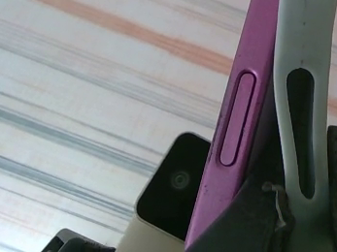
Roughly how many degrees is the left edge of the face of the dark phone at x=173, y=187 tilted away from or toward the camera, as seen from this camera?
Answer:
Away from the camera by 6°.
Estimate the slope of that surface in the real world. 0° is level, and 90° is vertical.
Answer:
88°.
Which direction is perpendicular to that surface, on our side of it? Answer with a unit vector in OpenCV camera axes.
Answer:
x=-0.11, y=-0.23, z=-0.97
